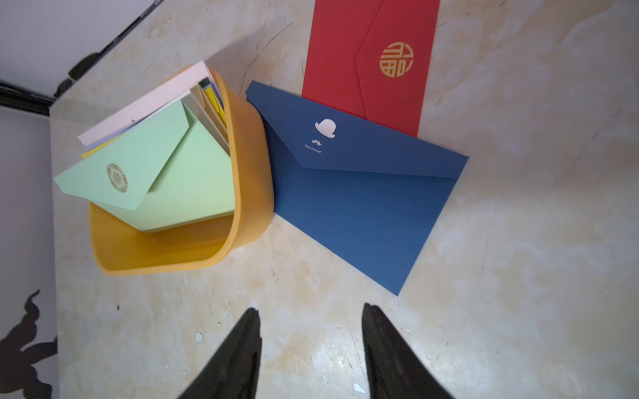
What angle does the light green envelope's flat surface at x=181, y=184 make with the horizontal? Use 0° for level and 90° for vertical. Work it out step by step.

Normal (right, down, forward): (-0.10, 0.76, -0.64)
Up: (-0.40, 0.00, -0.91)
Result: 51 degrees

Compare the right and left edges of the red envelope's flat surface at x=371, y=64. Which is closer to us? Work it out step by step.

Normal (right, down, forward): (-0.41, 0.00, -0.91)
Result: right

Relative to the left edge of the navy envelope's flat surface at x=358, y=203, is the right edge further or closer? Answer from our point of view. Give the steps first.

Normal (right, down, forward): (-0.42, 0.03, -0.91)
Result: closer

